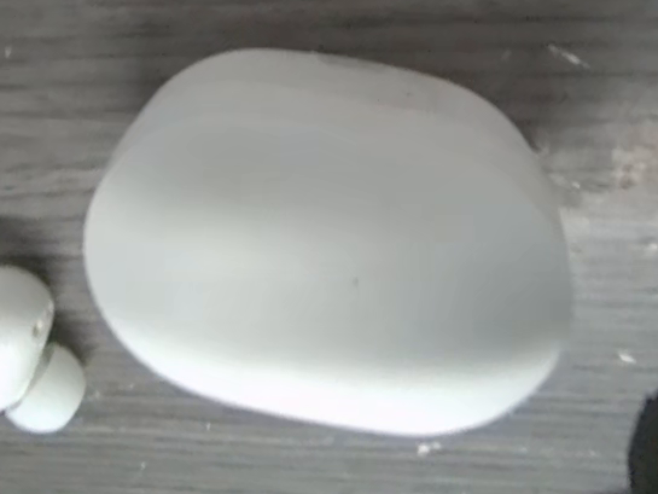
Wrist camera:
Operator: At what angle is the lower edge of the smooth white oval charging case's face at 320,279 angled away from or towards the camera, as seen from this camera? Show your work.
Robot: Normal (right, down, forward): (0.00, 0.56, -0.83)
Result: 36° away
